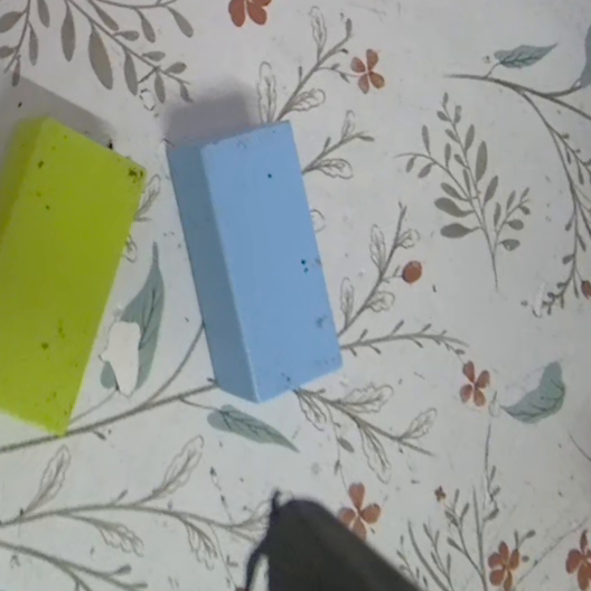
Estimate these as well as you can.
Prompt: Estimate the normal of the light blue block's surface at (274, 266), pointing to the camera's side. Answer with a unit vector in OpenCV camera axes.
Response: [0.67, 0.09, -0.74]

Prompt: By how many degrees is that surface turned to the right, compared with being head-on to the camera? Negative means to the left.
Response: 41

